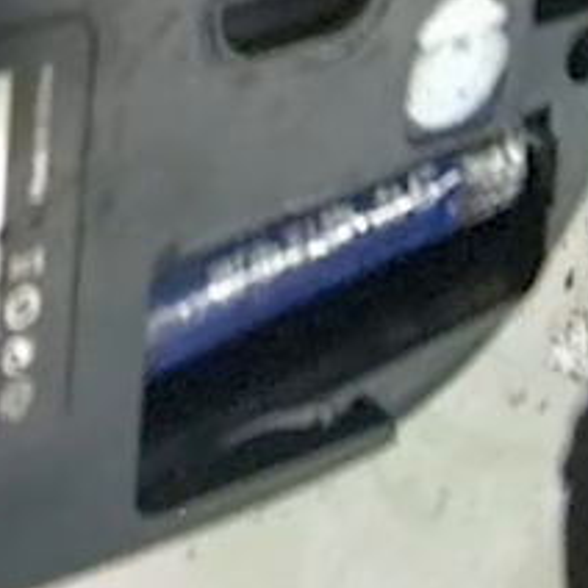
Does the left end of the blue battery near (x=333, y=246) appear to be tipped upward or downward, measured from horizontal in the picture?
down
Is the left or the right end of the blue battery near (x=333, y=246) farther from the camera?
right
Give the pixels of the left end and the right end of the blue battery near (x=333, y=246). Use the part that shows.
(x=133, y=332) and (x=534, y=160)
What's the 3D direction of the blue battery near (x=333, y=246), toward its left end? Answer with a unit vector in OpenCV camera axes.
[-0.75, 0.30, -0.59]
